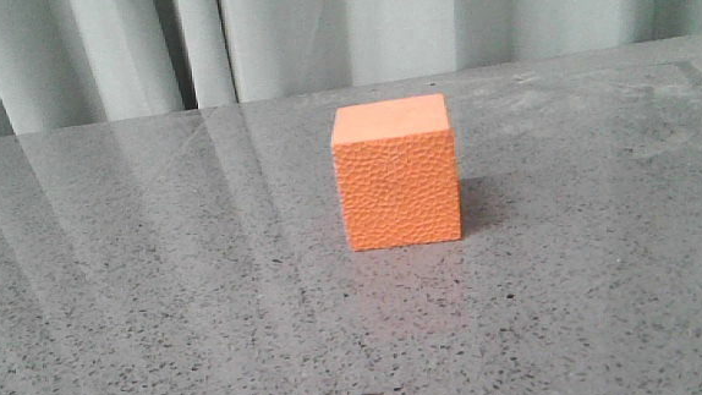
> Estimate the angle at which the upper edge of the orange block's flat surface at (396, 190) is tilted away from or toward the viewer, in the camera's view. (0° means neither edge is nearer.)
24 degrees toward the viewer
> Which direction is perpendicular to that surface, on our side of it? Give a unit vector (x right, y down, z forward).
x=-0.04, y=0.42, z=-0.90
